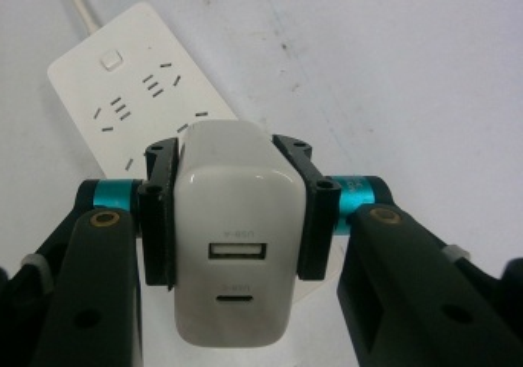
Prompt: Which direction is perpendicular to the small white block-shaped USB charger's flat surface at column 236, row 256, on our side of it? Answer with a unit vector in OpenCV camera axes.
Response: [0.16, 0.34, -0.93]

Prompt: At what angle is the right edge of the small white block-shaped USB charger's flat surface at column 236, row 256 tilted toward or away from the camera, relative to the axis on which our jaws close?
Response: 1° toward the camera

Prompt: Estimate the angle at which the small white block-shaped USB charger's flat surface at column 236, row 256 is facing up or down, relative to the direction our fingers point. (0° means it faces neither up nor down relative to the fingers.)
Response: 2° down

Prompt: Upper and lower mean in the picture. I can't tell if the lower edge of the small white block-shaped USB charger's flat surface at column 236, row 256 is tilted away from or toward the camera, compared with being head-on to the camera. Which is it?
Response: away from the camera

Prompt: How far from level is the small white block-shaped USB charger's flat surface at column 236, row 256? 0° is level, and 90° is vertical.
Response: 32°

